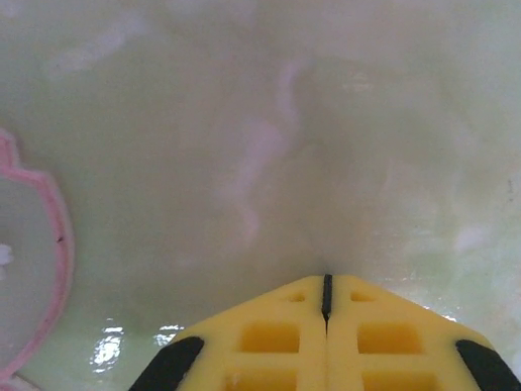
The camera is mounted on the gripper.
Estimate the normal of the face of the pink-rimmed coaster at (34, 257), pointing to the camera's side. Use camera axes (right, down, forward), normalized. (0.05, 0.36, -0.93)
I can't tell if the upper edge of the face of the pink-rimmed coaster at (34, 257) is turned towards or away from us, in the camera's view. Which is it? Towards.
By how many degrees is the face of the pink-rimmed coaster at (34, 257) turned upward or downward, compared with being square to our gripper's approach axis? 15° up.
